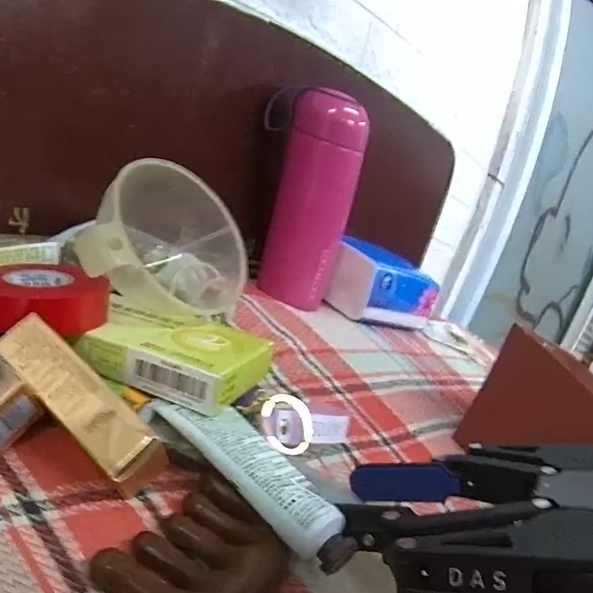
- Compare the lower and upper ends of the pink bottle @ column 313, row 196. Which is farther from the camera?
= The lower end.
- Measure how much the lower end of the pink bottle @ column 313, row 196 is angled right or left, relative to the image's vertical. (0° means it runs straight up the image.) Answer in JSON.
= {"direction": "left", "degrees": 14}
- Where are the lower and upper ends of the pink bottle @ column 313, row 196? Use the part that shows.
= column 284, row 303 and column 336, row 90
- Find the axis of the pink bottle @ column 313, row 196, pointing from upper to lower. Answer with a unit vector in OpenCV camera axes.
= x=-0.31, y=0.89, z=0.33
